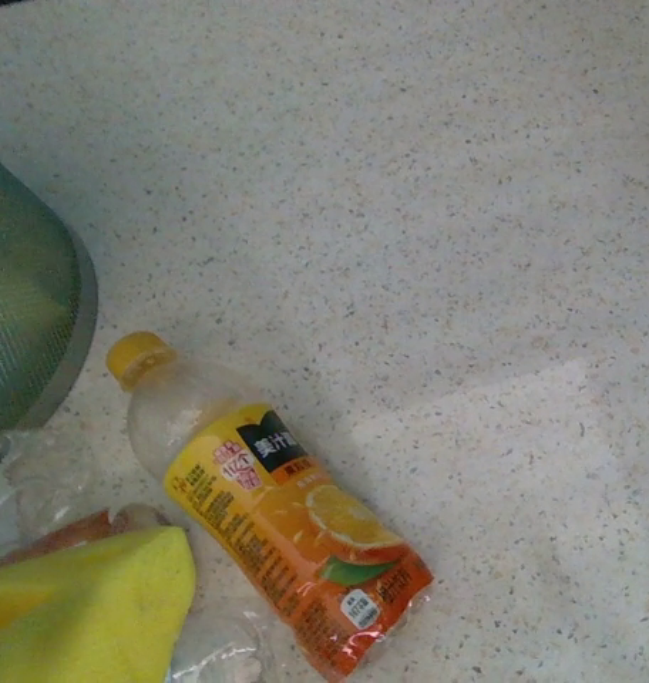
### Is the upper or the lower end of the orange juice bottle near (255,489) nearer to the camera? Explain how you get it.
Ends: upper (118,341); lower (389,630)
Axis, lower to upper (right, down, forward): (-0.65, -0.59, 0.47)
Result: Lower

